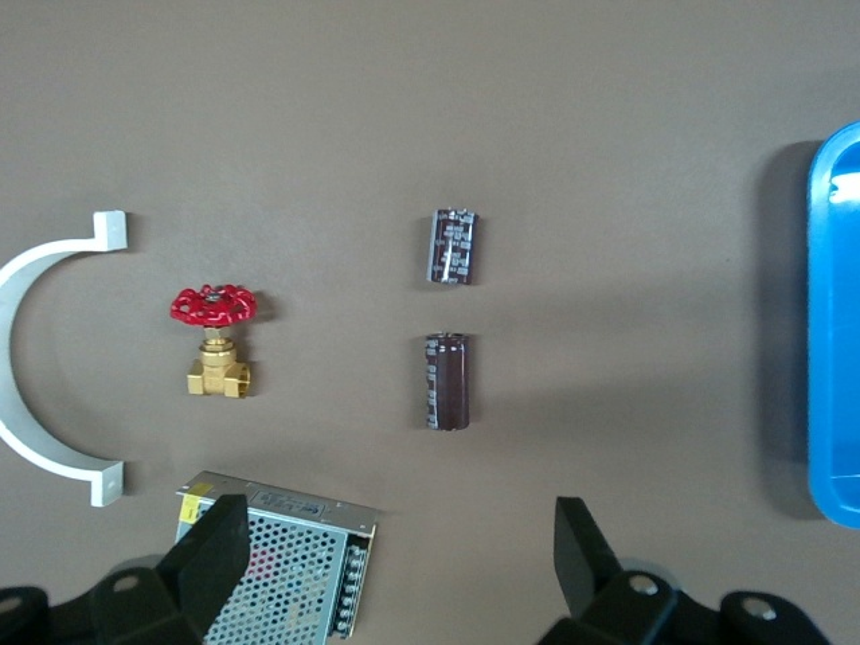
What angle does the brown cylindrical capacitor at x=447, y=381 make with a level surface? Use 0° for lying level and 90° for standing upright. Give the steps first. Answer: Ends: upper x=448, y=333; lower x=446, y=429
Axis, lower to upper (right, down, forward): (0.01, -1.00, -0.04)
Up: (-0.01, 0.07, -1.00)
Result: 2°
